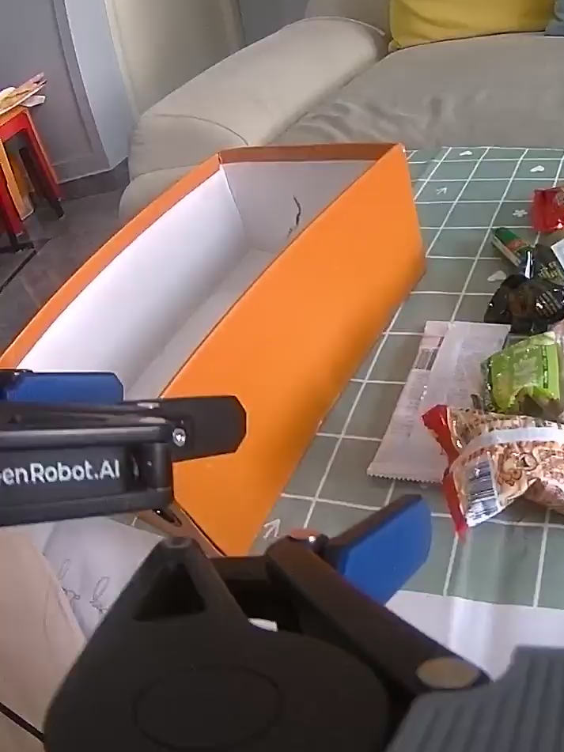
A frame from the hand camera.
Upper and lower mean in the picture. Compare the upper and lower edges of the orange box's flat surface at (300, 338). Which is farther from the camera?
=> The lower edge
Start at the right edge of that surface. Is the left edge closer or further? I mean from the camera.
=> Closer
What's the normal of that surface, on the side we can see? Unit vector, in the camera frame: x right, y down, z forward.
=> [0.76, 0.16, -0.63]
